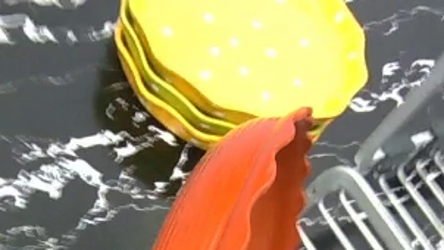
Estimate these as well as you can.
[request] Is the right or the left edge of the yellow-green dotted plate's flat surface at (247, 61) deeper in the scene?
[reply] right
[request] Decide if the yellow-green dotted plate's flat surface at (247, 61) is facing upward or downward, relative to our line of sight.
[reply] up
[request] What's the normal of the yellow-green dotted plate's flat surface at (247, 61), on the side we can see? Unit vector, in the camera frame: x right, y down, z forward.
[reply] [0.37, -0.65, -0.66]
